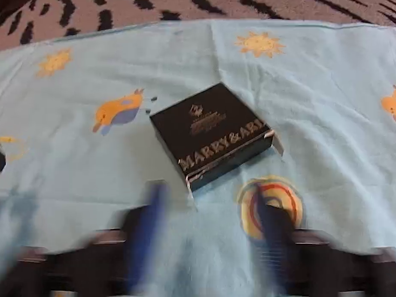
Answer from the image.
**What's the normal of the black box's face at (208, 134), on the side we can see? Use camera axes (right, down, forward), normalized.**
(-0.13, -0.60, -0.79)

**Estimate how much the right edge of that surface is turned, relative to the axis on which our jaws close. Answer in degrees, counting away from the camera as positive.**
-7

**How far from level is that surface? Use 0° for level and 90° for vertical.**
2°

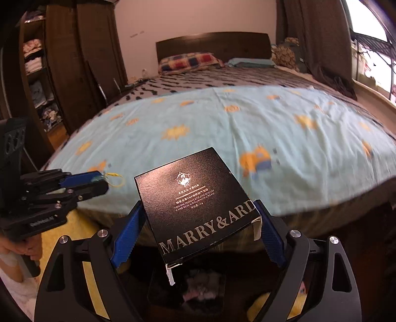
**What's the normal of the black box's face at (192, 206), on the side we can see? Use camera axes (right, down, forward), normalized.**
(-0.03, -0.60, -0.80)

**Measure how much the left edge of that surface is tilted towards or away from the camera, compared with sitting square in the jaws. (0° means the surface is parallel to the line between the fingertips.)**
2° away from the camera

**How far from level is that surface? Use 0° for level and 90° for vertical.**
16°

